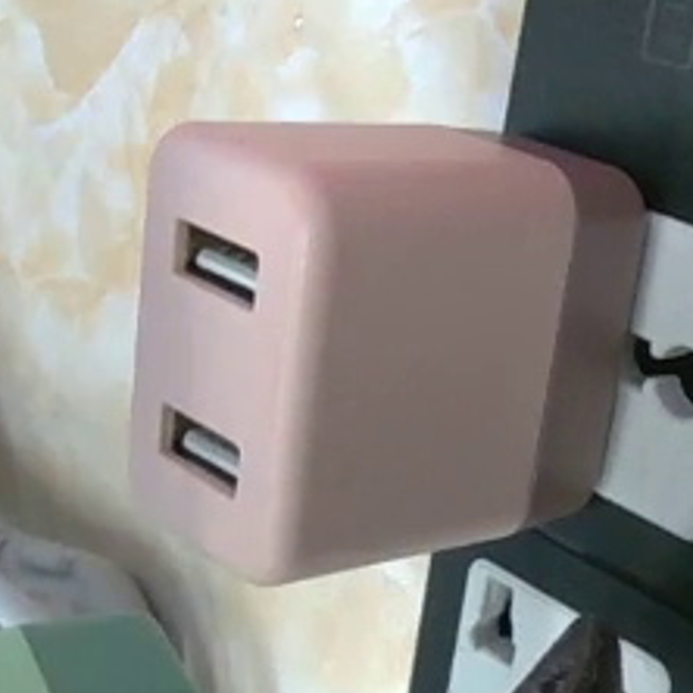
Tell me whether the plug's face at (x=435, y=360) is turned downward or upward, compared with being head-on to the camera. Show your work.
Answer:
Normal (right, down, forward): (0.59, 0.30, -0.75)
Result: down
